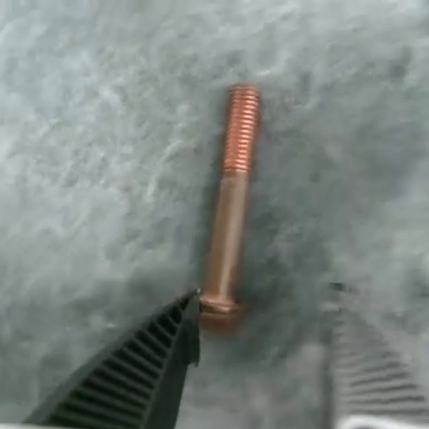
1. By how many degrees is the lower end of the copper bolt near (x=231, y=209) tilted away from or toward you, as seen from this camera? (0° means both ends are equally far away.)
4° toward me
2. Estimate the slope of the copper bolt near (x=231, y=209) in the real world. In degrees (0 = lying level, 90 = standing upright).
1°
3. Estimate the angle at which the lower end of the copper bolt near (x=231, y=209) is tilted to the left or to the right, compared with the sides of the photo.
9° to the left
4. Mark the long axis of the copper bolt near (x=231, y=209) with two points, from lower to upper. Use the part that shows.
(x=213, y=329) and (x=250, y=85)
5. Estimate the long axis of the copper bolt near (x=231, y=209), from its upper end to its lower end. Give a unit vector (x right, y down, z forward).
x=-0.15, y=0.99, z=-0.05
